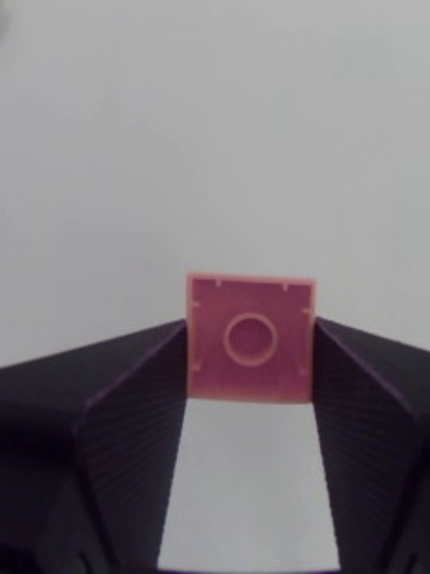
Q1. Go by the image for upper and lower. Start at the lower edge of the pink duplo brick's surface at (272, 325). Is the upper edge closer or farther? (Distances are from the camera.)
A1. closer

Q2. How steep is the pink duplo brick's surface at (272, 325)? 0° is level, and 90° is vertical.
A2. 12°

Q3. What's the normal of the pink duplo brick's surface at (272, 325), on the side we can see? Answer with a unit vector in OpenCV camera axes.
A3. [-0.10, 0.12, -0.99]

